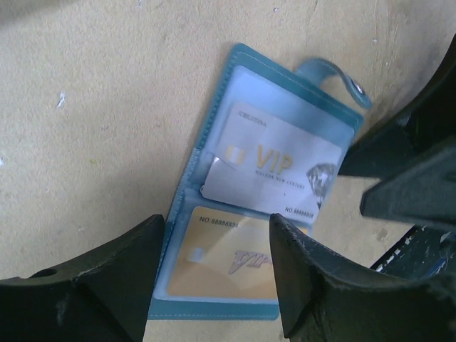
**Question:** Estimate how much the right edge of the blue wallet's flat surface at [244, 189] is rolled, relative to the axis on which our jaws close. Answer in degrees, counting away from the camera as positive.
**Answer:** 21

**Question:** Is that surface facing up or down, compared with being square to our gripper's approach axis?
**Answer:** up

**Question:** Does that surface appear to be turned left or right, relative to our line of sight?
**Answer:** right

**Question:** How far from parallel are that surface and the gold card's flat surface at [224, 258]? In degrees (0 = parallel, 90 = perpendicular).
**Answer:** 3°

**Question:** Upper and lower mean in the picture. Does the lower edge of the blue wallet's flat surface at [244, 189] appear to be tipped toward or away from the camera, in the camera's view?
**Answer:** away

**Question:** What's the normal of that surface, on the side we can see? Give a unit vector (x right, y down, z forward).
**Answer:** [0.36, 0.19, -0.91]

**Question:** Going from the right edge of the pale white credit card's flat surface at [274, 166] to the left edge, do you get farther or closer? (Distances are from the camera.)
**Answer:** closer

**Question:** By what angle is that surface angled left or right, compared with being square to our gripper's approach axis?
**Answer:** right by 26°

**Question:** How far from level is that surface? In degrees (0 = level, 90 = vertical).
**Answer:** 3°

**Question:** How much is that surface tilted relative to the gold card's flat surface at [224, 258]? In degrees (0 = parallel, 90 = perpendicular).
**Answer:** 2°

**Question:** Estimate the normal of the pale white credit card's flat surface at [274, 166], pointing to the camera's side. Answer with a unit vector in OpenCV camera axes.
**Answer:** [0.37, 0.21, -0.90]

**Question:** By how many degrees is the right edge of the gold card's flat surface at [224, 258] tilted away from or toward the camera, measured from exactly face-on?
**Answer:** away by 24°

